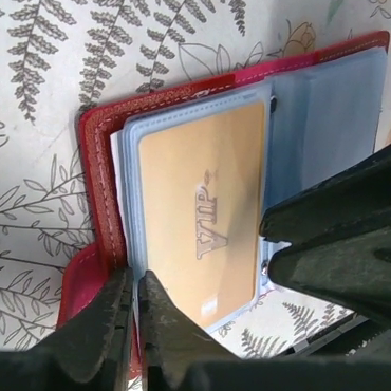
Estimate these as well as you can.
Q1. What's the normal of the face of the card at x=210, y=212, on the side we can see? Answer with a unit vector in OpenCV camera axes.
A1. x=0.68, y=0.26, z=-0.69

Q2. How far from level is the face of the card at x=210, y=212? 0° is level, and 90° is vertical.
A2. 2°

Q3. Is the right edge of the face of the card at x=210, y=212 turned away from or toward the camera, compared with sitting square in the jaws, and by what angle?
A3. Away by 36°

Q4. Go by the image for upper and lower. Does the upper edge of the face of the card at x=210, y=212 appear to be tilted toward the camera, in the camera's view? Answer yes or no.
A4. Yes

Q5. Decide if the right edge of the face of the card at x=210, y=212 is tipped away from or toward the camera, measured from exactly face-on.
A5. Away

